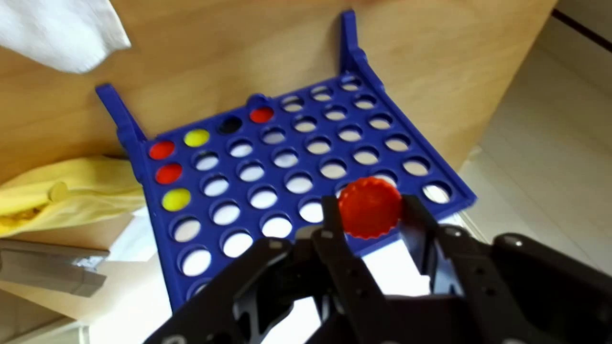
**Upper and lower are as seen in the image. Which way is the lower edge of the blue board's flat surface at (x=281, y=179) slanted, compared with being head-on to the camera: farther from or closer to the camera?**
closer to the camera

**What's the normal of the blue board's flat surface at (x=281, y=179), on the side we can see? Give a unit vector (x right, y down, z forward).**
[-0.07, -0.58, -0.81]

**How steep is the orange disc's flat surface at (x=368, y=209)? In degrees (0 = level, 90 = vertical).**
45 degrees

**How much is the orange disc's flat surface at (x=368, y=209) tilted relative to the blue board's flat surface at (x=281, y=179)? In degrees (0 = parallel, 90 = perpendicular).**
52 degrees

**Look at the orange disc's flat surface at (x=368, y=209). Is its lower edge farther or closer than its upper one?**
farther

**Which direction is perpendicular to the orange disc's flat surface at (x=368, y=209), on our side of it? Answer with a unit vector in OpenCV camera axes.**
[-0.02, 0.27, -0.96]

